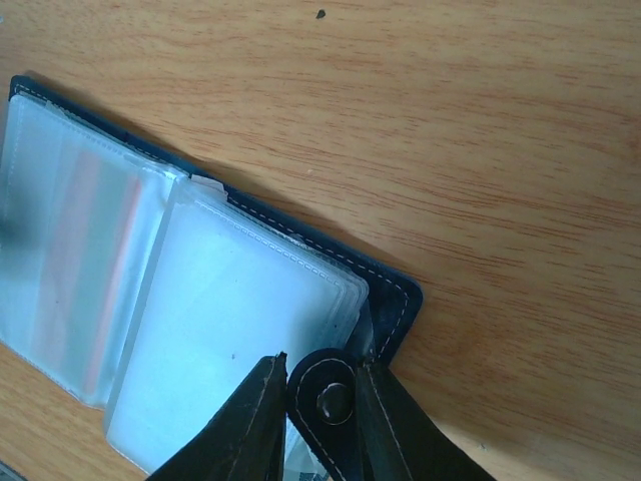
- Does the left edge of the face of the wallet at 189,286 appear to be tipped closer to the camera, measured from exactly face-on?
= No.
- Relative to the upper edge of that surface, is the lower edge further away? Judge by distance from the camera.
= Yes.
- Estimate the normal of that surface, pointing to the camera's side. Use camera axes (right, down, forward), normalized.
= [-0.39, 0.13, -0.91]
